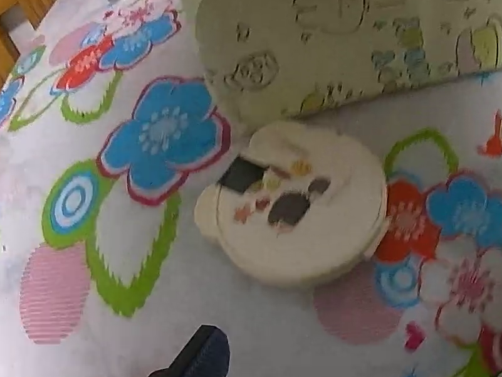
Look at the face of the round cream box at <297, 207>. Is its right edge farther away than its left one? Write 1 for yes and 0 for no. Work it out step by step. Normal (right, down, forward): (-0.27, -0.56, -0.79)
Result: 0
